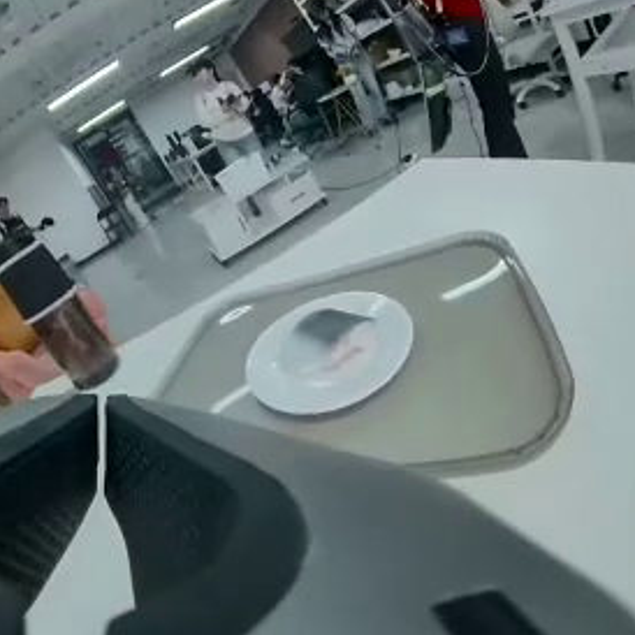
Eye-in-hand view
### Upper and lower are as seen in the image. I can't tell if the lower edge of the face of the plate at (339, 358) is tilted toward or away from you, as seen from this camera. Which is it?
Toward me.

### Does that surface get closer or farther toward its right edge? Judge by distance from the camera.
Closer.

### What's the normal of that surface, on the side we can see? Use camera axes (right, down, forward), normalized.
(-0.31, -0.69, -0.65)

